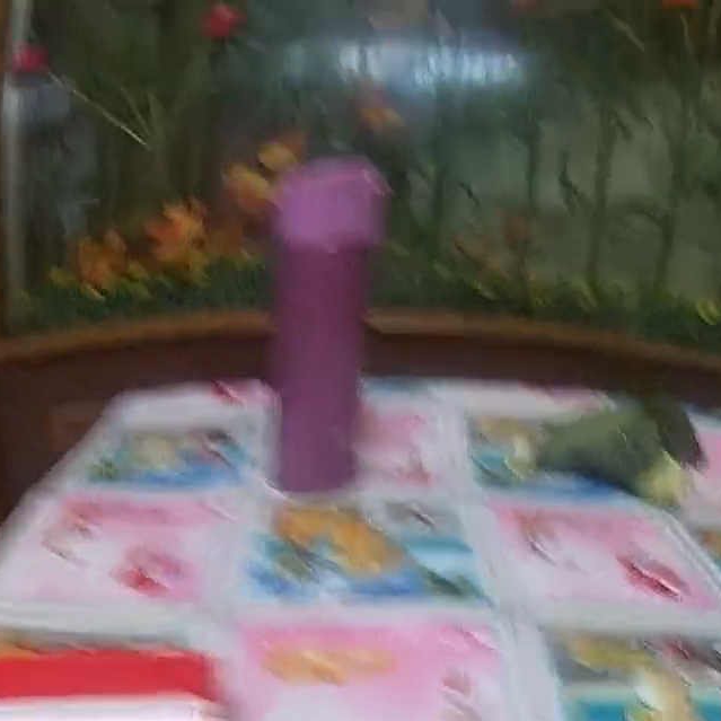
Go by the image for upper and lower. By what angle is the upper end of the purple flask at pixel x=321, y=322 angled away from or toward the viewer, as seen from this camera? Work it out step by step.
Ends: upper x=329, y=156; lower x=319, y=492
Axis, lower to upper (right, down, forward): [0.03, -0.97, -0.24]
Result: 11° toward

